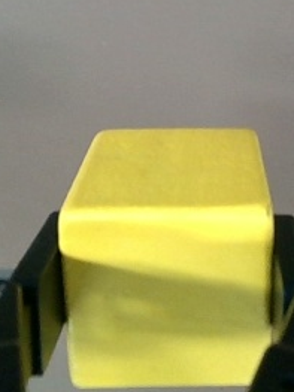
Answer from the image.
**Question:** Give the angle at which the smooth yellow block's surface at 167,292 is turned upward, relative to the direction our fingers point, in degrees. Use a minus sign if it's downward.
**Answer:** -3

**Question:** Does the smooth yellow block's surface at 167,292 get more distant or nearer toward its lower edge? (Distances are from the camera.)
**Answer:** more distant

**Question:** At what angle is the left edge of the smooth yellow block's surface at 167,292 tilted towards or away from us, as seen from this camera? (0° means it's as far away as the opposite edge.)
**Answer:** 5 deg away

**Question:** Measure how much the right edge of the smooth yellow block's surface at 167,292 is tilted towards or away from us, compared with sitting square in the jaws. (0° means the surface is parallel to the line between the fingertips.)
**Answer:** 1 deg towards

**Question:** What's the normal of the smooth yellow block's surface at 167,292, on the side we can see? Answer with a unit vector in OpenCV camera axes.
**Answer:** [-0.11, 0.42, -0.90]

